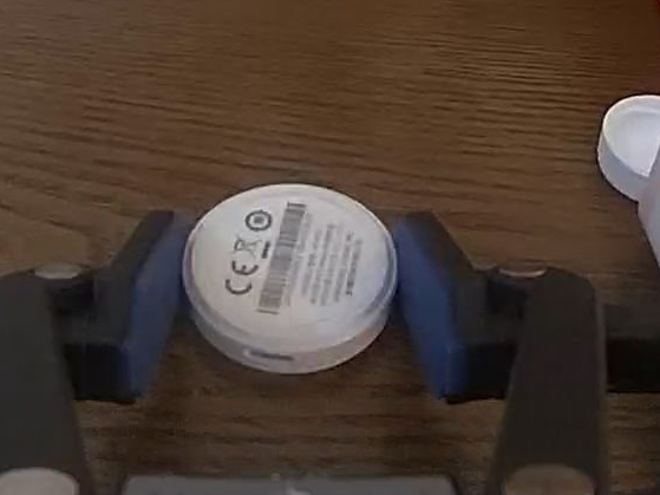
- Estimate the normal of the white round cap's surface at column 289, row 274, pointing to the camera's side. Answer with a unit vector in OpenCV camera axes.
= [0.03, -0.58, -0.81]
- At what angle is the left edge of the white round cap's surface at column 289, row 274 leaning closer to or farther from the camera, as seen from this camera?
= 0°
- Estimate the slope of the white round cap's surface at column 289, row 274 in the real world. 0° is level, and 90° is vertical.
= 4°
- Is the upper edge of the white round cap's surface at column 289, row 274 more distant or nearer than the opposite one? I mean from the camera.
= More distant
